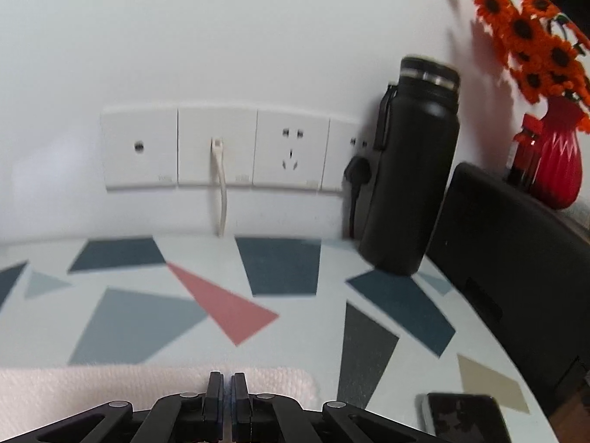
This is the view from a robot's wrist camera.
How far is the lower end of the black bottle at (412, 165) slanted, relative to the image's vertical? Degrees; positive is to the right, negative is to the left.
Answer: -11
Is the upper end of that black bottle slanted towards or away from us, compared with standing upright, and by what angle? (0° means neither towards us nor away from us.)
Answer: away from us by 1°
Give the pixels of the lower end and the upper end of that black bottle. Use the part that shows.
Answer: (386, 271) and (426, 58)
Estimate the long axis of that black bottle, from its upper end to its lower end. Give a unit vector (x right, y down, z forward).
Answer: (-0.12, 0.92, 0.36)
